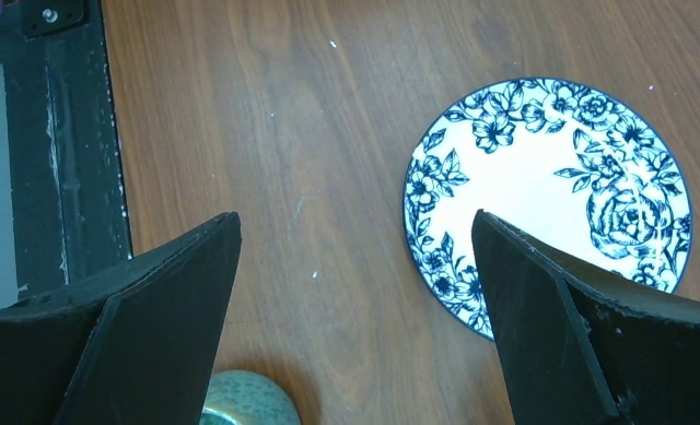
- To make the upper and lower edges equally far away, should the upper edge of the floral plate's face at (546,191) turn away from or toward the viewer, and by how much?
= turn it toward the viewer by 10°
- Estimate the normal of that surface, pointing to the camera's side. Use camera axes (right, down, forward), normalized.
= (-0.16, -0.11, -0.98)
